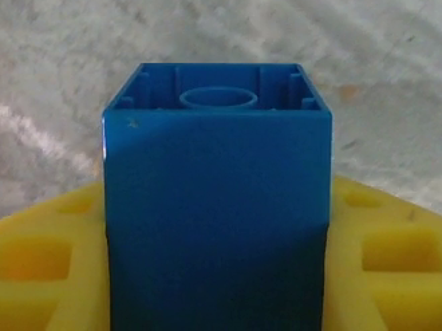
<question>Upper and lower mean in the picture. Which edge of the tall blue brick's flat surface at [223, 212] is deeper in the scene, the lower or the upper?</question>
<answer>the lower edge</answer>
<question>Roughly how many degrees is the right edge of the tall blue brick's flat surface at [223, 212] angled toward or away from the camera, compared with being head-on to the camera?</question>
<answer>away from the camera by 1°</answer>
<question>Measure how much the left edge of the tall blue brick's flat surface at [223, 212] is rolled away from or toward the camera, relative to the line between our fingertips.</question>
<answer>0°</answer>
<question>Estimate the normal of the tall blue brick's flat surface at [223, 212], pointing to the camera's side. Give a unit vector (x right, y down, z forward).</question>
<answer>x=0.02, y=0.35, z=-0.94</answer>
